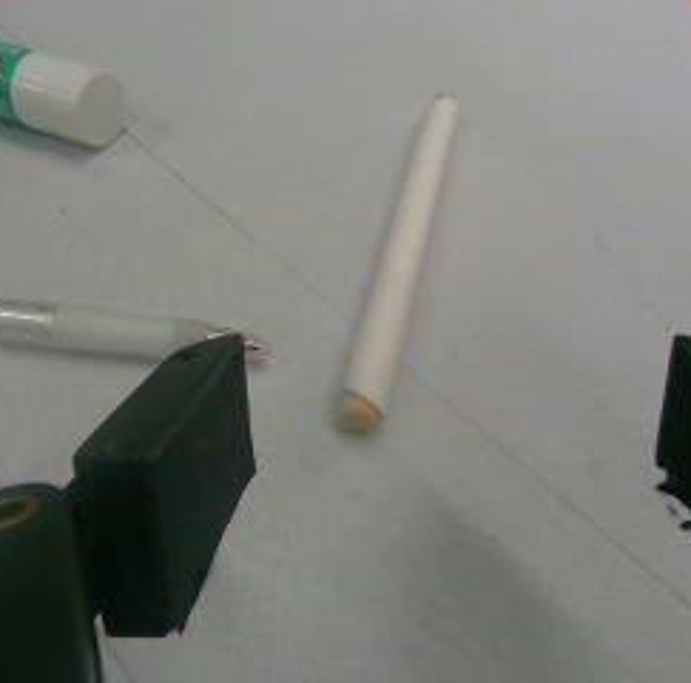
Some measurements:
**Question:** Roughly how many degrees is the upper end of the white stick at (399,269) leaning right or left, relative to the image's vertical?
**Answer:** right by 16 deg

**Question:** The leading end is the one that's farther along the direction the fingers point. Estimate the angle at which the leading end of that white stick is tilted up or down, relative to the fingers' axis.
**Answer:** up by 32 deg

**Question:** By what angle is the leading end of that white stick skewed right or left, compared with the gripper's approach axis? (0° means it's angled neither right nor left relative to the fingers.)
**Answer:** right by 13 deg

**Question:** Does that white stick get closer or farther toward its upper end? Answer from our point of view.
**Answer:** farther

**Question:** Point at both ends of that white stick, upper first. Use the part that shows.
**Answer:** (448,95) and (352,434)

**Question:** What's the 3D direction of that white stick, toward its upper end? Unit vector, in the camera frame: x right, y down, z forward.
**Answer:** x=0.24, y=-0.75, z=0.62

